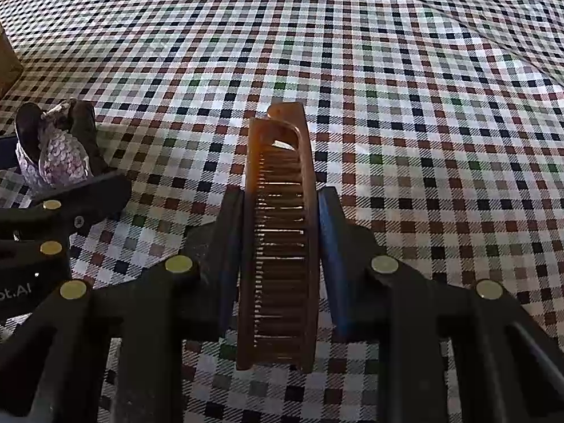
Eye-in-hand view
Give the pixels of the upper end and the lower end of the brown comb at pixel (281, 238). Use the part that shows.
(284, 102) and (277, 371)
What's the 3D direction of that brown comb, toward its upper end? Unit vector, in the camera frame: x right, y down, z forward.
(0.02, -0.93, 0.38)
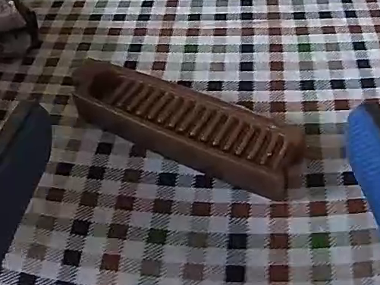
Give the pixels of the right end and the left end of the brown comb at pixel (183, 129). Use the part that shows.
(300, 174) and (68, 78)
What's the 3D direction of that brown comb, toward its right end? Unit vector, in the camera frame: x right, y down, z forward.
(0.85, 0.37, -0.38)
